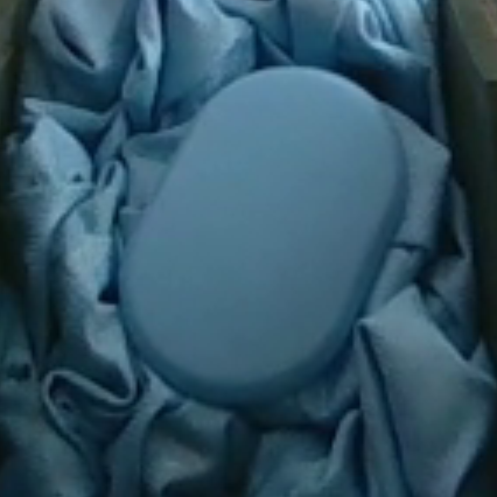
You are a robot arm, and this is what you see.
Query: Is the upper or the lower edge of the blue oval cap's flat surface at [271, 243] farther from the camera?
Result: the upper edge
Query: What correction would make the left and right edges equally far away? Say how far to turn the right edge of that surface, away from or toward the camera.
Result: turn it away from the camera by 6°
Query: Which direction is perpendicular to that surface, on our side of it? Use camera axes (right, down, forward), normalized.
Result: [-0.11, -0.33, -0.94]
